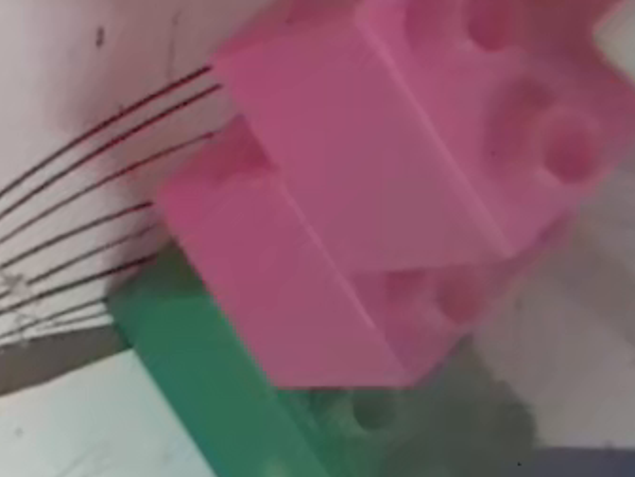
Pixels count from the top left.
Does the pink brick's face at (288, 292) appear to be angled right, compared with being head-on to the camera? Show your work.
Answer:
Normal (right, down, forward): [-0.46, 0.55, -0.70]
Result: Nope
